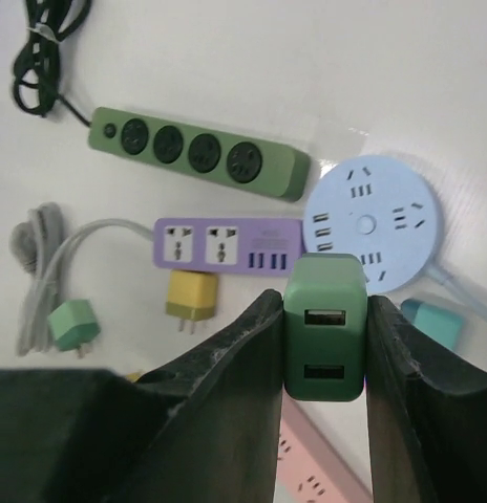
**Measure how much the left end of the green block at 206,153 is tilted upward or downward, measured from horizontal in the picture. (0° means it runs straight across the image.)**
up by 15°

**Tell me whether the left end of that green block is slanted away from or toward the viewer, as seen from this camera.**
away

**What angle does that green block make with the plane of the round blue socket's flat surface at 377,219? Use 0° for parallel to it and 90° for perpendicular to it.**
0°

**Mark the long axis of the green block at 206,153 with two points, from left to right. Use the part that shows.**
91,123 and 306,180

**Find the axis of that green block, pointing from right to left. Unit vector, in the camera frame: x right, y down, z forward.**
x=-0.80, y=-0.29, z=0.53

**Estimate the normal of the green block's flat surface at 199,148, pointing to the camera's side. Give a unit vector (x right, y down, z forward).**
x=-0.57, y=0.08, z=-0.82

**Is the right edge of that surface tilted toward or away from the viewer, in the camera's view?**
toward

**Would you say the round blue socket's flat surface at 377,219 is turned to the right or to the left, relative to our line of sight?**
left

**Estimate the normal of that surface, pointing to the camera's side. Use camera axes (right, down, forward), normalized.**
x=-0.55, y=-0.02, z=-0.83

